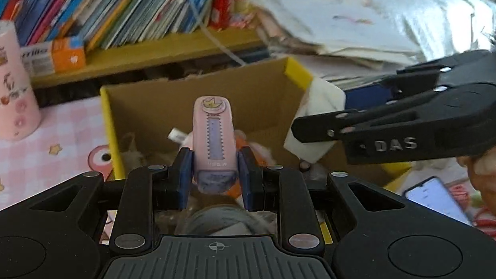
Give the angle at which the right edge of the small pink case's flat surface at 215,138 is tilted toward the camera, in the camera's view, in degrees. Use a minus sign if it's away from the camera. -2
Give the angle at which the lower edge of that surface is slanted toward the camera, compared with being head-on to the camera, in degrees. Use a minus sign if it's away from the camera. 46
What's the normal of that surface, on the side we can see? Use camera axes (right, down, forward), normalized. [0.09, -0.71, -0.70]
